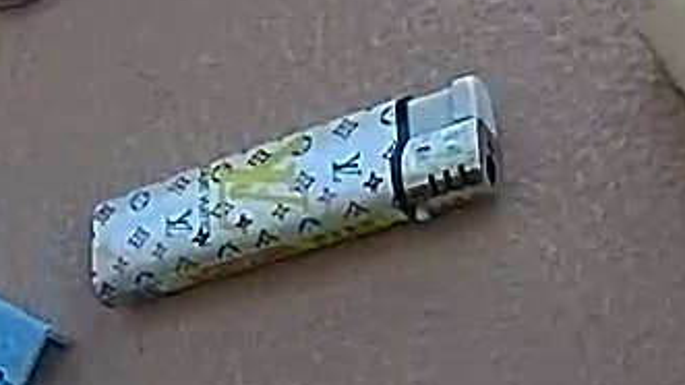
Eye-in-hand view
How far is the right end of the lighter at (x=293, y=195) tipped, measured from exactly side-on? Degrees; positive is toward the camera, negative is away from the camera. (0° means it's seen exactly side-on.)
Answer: 23
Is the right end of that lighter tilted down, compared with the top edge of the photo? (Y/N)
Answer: N
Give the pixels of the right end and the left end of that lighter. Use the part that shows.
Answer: (x=500, y=128) and (x=86, y=266)
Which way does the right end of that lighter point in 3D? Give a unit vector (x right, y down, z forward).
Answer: x=0.89, y=-0.29, z=-0.35
